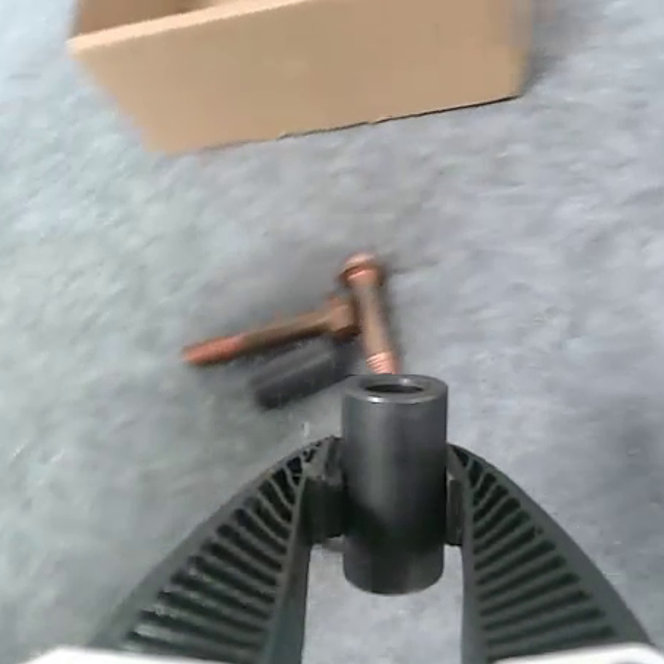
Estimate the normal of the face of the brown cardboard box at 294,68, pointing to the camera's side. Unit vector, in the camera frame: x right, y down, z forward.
x=-0.08, y=0.89, z=-0.44
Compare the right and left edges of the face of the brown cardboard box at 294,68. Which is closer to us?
right
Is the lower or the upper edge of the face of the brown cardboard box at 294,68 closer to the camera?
upper
